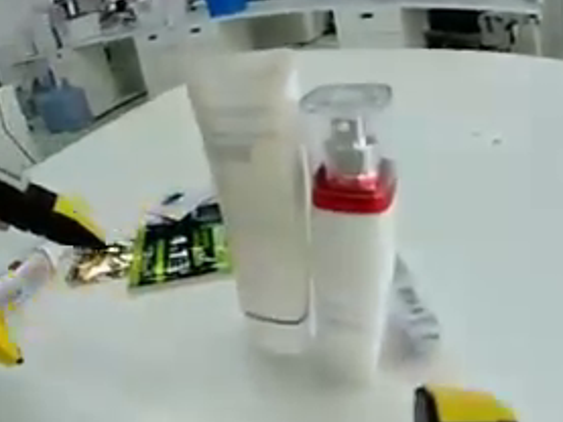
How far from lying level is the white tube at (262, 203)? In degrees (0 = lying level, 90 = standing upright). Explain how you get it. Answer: Ends: upper (234, 52); lower (282, 354)
Axis, lower to upper (right, down, forward): [-0.12, -0.88, -0.47]
Up: [-0.12, -0.85, -0.51]
Result: 87°
